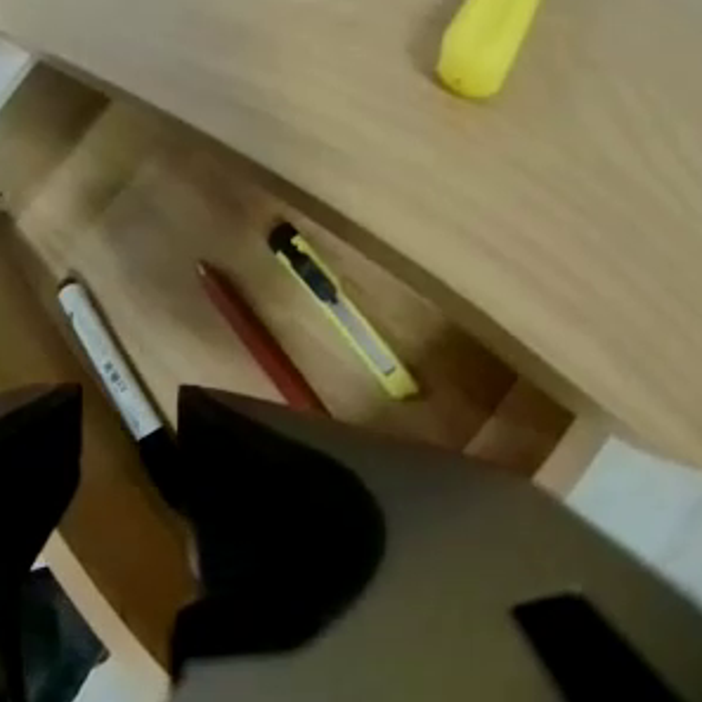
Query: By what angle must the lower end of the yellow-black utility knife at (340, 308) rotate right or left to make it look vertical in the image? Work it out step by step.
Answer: Ends: lower (409, 397); upper (272, 228)
Result: turn it 39 degrees left
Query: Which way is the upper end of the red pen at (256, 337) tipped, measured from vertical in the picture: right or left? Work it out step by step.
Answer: Ends: upper (199, 261); lower (317, 419)
Result: left
